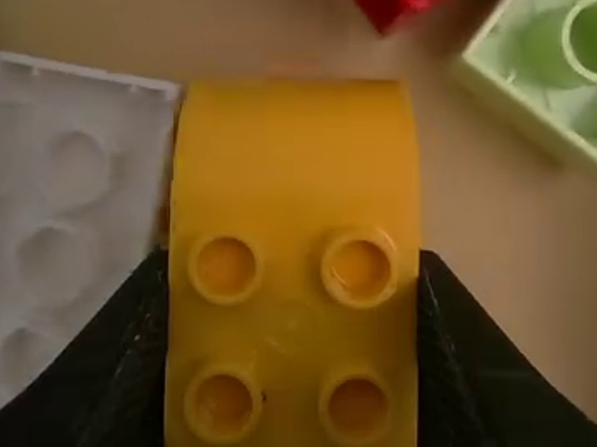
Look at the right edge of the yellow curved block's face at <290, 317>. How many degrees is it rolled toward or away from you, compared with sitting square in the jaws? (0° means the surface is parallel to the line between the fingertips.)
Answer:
0 degrees
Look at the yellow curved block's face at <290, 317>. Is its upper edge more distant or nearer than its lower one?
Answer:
Nearer
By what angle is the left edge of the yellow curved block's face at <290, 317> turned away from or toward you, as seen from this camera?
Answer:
0 degrees
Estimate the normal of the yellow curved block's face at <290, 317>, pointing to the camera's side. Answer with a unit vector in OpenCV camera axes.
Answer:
(0.02, 0.14, -0.99)
